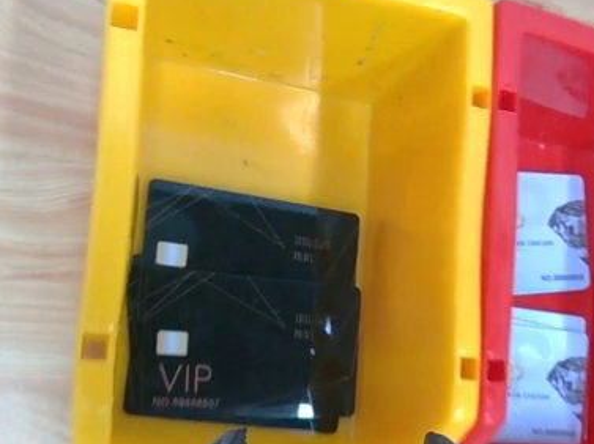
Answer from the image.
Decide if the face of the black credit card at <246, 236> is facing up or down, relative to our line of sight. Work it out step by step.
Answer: Normal (right, down, forward): [0.30, -0.22, -0.93]
Result: up
